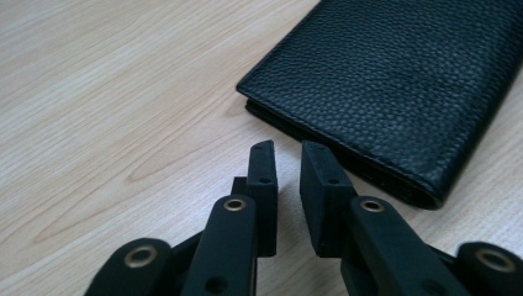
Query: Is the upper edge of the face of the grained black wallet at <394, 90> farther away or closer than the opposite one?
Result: farther away
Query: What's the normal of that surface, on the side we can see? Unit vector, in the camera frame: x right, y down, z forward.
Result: x=-0.20, y=-0.48, z=-0.86
